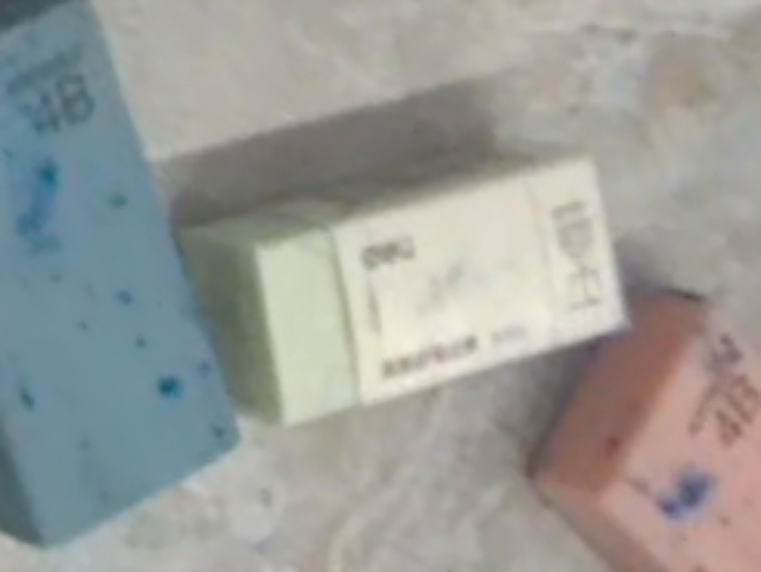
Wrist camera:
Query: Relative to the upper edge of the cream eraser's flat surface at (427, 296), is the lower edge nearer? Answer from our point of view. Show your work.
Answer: Normal (right, down, forward): (0.69, 0.12, -0.72)
Result: No
